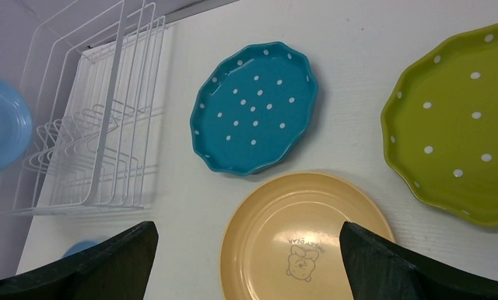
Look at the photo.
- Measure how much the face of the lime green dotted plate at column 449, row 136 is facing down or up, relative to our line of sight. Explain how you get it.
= Normal (right, down, forward): [-0.48, -0.35, -0.81]
Result: up by 22 degrees
